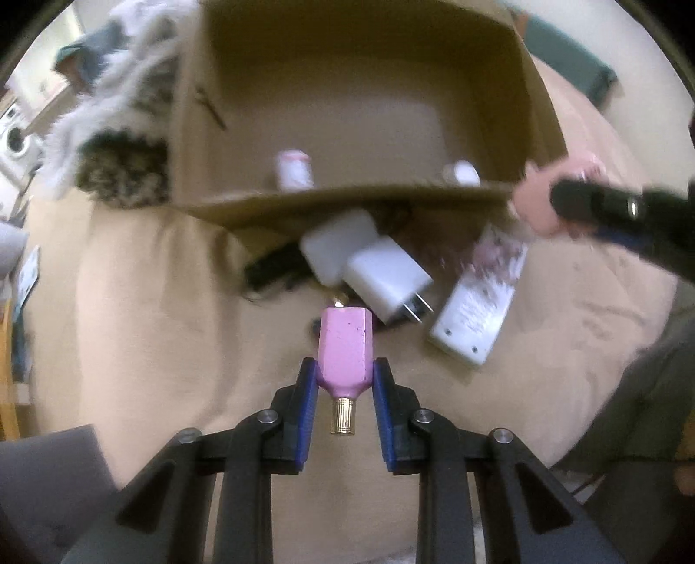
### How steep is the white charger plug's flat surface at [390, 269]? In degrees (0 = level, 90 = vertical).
11°

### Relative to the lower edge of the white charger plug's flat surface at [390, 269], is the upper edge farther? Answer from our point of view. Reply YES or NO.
YES

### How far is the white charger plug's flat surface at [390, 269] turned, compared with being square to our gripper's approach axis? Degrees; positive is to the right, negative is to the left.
1

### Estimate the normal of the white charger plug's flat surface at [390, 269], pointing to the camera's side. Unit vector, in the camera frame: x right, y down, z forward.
(0.04, -0.52, -0.85)

